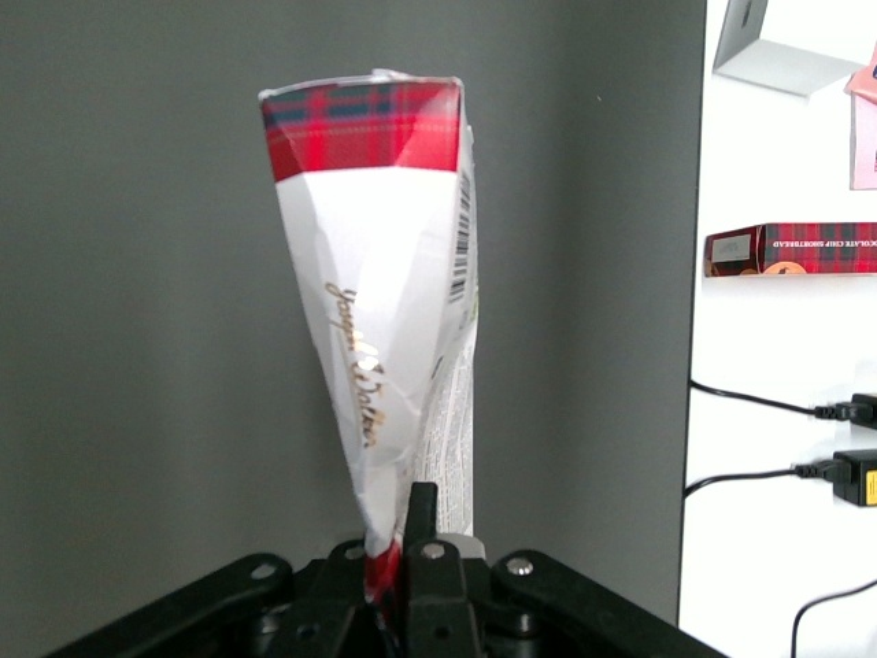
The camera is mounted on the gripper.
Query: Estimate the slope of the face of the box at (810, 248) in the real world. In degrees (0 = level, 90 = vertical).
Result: 1°
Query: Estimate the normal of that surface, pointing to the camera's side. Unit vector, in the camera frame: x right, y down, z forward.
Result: (0.07, 0.05, -1.00)
